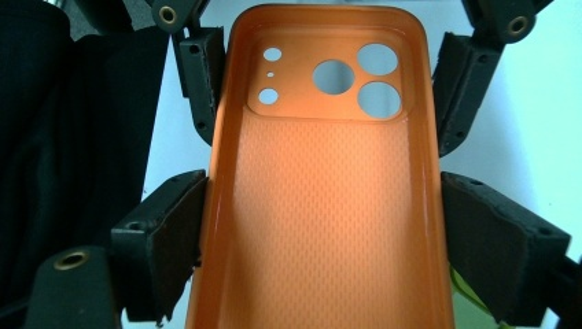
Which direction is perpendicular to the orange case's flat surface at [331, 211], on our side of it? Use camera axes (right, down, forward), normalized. (-0.04, -0.28, -0.96)
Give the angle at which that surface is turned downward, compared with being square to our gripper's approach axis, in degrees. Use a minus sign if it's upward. -34
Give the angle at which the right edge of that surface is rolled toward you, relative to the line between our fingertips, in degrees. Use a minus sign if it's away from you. 3
